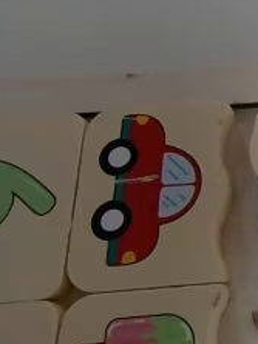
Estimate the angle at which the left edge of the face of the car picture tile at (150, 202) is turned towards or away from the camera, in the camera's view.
Away by 22°.
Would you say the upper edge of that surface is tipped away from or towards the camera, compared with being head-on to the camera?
Away.
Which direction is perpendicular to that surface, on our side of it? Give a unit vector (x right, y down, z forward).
(-0.39, -0.28, -0.88)
